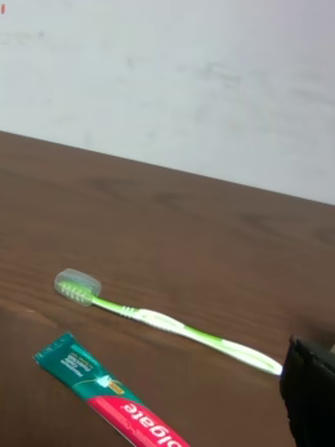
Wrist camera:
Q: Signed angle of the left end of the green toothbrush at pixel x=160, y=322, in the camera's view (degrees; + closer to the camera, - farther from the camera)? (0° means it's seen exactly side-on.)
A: 5
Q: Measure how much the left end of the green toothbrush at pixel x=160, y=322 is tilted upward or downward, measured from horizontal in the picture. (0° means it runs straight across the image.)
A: up by 21 degrees
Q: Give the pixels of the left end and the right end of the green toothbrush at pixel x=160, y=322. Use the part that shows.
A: x=54, y=281 and x=282, y=367
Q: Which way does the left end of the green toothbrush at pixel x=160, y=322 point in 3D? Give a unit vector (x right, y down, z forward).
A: [-0.95, -0.32, -0.03]
